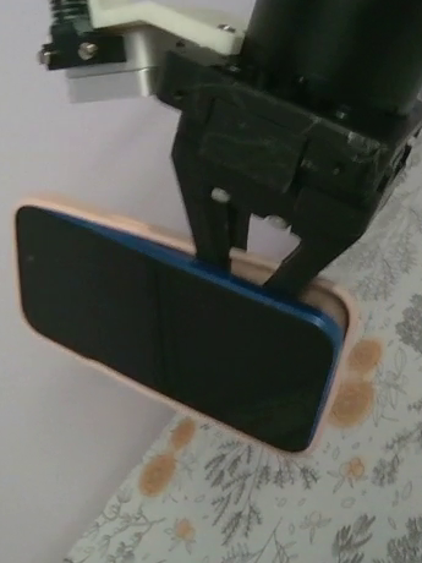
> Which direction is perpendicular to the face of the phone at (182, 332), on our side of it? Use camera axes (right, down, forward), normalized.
[-0.47, 0.41, -0.78]
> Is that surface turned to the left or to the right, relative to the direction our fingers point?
left
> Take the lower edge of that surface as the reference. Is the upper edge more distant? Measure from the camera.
no
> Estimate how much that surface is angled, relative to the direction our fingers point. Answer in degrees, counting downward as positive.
1
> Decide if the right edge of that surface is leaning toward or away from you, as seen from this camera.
toward
